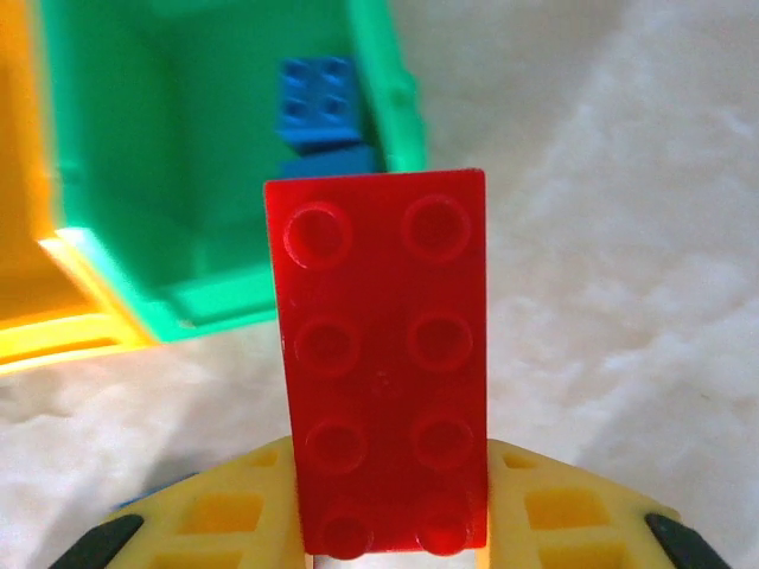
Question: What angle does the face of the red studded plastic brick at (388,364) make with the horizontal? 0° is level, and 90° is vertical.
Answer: 16 degrees

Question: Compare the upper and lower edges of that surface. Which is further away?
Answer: The lower edge

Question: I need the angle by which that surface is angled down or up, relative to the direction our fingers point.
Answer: 15 degrees up

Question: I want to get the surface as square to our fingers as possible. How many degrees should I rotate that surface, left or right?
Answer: Turn it 1 degree right

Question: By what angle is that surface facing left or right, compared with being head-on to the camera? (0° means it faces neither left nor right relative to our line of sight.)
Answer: 0 degrees

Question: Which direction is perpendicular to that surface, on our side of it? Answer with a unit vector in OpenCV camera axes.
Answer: [-0.01, 0.18, -0.98]

